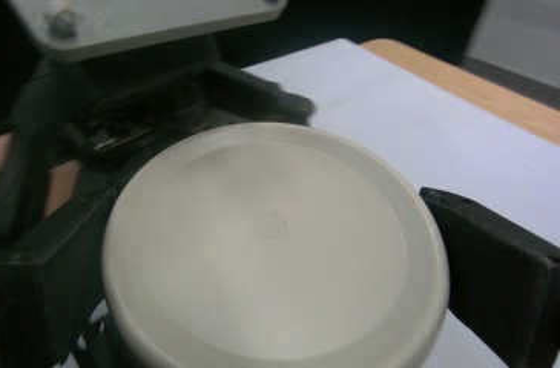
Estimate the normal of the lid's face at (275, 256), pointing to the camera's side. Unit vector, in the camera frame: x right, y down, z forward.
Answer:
(0.10, -0.62, -0.78)
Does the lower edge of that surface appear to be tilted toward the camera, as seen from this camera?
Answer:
Yes
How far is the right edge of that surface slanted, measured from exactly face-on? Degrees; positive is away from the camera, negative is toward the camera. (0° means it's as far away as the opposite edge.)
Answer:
6
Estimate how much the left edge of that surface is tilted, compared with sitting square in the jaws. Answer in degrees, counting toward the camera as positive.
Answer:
-1
